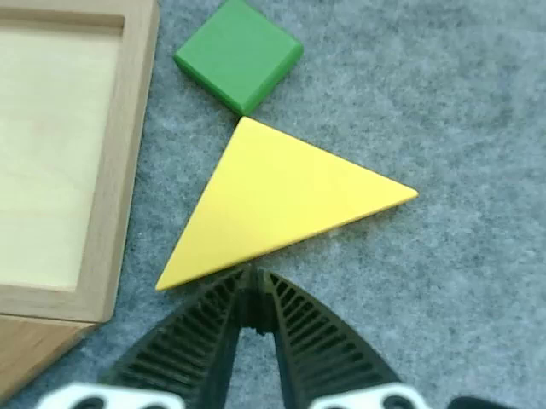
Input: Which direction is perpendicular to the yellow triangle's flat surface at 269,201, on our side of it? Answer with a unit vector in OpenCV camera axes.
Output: x=-0.02, y=-0.20, z=-0.98
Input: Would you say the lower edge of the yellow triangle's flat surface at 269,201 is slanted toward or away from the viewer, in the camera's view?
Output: Toward
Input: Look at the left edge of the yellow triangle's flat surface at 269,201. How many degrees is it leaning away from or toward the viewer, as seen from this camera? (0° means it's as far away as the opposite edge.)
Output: Away by 2°
